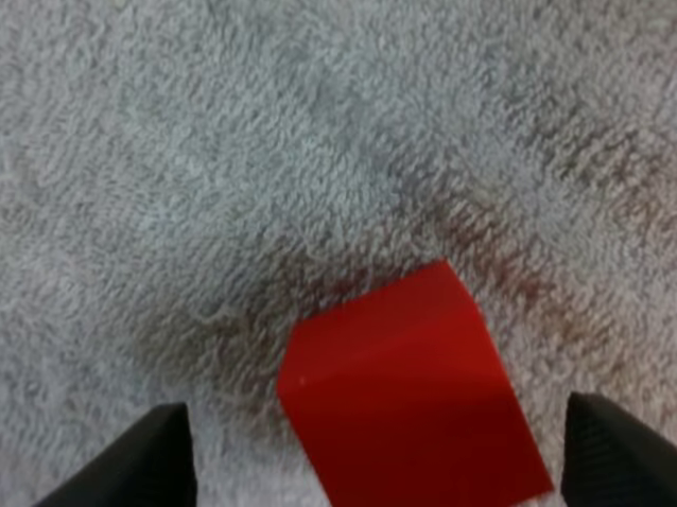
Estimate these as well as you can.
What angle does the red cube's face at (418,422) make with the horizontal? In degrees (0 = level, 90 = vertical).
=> 4°
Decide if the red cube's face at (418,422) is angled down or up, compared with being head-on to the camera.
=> Down
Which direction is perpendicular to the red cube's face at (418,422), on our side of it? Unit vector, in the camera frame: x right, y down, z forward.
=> x=-0.05, y=0.22, z=-0.97
